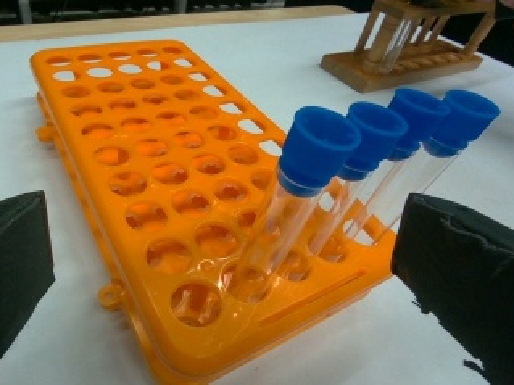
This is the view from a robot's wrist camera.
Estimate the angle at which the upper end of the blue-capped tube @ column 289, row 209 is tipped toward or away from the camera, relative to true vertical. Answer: Toward by 8°
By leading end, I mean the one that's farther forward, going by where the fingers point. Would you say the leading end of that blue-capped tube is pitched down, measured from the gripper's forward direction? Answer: Yes
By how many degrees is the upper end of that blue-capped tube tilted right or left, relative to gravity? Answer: Left by 1°
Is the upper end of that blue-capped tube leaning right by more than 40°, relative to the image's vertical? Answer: No
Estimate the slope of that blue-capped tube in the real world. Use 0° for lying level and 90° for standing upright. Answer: 82°
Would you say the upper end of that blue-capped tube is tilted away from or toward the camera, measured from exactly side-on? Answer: Toward
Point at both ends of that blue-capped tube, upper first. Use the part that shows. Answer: column 334, row 112 and column 245, row 303
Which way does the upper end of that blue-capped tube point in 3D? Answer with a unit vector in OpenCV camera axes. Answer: (0.20, -0.62, -0.76)
